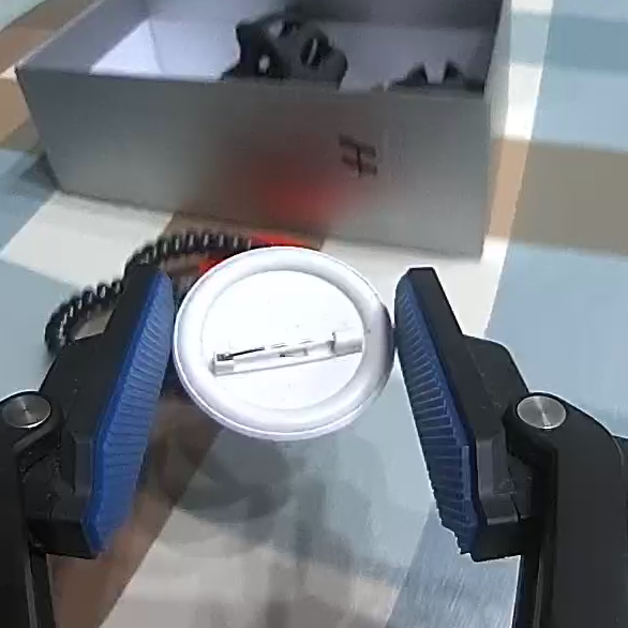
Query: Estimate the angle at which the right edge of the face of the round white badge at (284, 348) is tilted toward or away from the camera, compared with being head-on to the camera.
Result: 1° away from the camera.
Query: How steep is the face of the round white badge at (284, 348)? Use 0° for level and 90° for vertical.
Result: 14°.
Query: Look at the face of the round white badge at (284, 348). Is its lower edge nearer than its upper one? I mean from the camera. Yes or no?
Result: Yes.
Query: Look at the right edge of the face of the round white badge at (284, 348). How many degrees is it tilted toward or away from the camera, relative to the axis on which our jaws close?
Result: 1° away from the camera.
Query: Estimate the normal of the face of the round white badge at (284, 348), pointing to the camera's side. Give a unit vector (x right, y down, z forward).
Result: [0.05, -0.48, -0.88]
